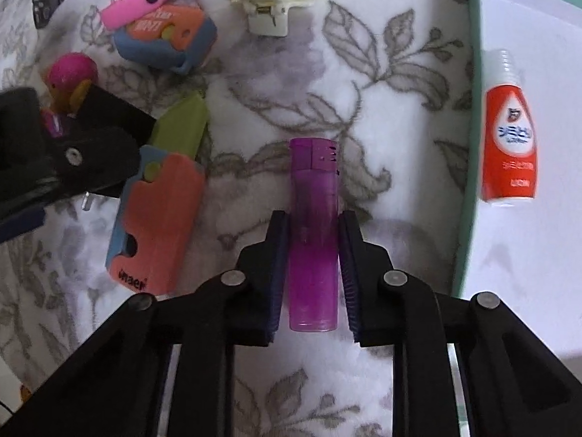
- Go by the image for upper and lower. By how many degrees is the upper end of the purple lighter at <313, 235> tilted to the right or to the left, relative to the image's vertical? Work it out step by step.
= Ends: upper <317, 138>; lower <308, 331>
Result: 3° to the right
